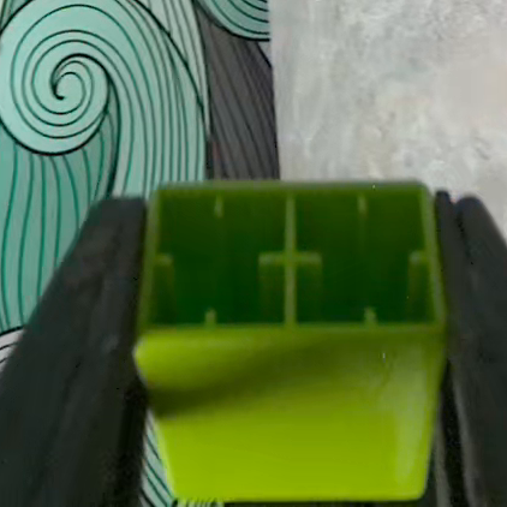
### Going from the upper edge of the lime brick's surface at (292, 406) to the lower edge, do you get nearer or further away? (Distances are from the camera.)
Further away.

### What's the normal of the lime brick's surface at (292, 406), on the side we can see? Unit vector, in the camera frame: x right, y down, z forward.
x=-0.01, y=0.88, z=-0.47

